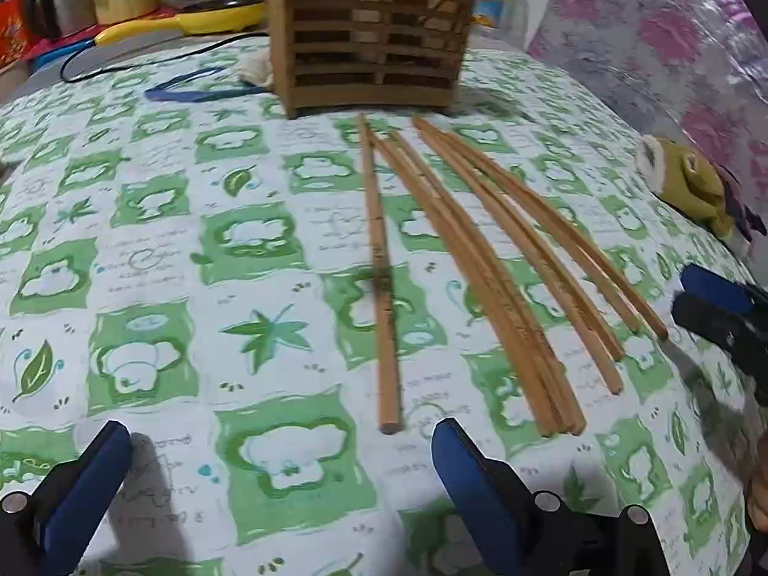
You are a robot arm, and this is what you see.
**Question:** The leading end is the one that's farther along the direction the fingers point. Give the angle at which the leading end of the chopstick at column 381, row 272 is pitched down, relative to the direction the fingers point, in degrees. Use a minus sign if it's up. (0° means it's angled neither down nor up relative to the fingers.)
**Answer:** -40

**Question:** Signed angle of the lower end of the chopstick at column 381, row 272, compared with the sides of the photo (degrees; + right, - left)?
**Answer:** 5

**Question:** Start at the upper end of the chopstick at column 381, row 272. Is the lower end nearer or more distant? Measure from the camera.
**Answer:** nearer

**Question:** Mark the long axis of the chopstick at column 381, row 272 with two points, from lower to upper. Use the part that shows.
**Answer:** column 390, row 433 and column 359, row 113

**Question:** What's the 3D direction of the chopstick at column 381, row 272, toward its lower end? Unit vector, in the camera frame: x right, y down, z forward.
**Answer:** (0.07, 0.77, -0.63)

